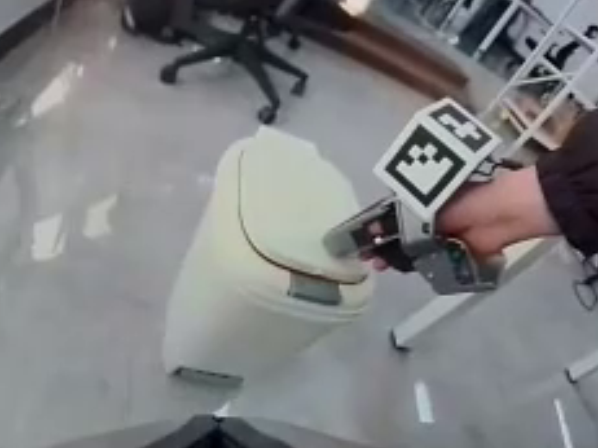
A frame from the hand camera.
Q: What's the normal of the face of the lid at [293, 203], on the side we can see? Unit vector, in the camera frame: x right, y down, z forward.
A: x=0.47, y=-0.64, z=-0.60
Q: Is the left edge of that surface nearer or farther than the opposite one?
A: Nearer.
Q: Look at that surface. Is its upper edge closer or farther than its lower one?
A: Farther.
